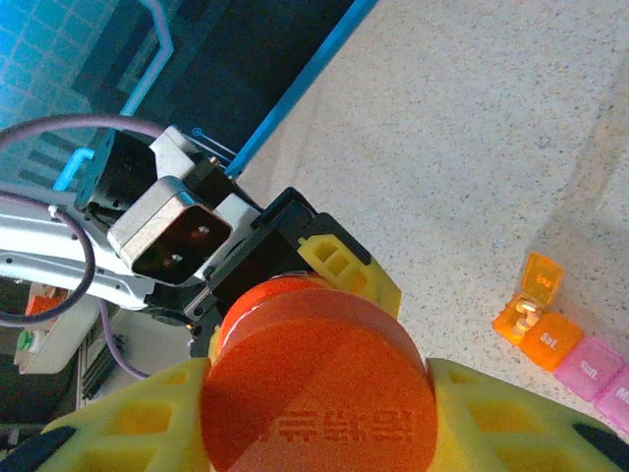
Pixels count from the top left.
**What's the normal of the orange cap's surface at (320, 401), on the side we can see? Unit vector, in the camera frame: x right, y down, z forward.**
x=-0.02, y=0.05, z=-1.00

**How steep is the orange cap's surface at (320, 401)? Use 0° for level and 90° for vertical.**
49°.

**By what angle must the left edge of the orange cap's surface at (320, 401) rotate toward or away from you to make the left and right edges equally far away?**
0°.

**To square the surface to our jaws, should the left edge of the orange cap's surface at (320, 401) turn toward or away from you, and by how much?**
0°.

